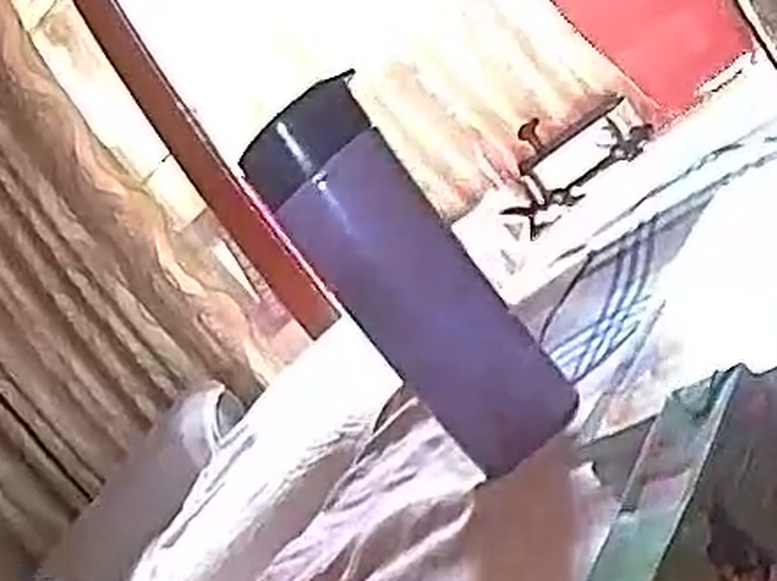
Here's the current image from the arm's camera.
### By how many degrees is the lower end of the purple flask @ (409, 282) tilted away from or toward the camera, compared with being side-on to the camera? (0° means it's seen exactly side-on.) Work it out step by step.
Ends: lower (547, 445); upper (282, 111)
Axis, upper to lower (right, down, forward): x=0.66, y=0.74, z=0.11
Result: 7° away

